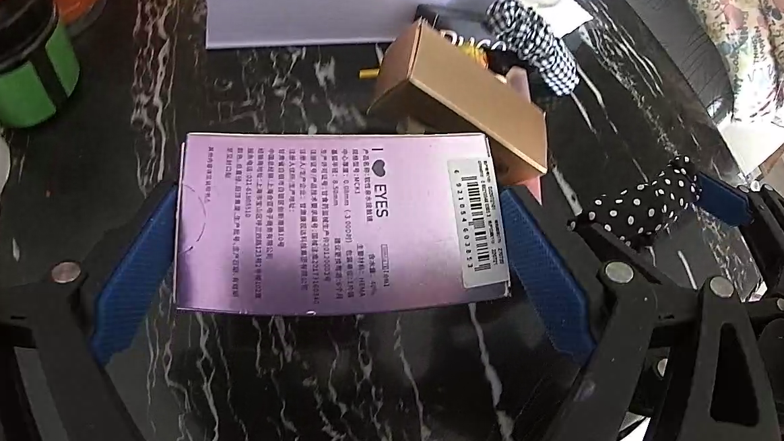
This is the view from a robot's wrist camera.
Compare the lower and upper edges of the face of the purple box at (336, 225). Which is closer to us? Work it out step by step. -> Normal (right, down, forward): [0.22, -0.17, -0.96]
Result: The lower edge
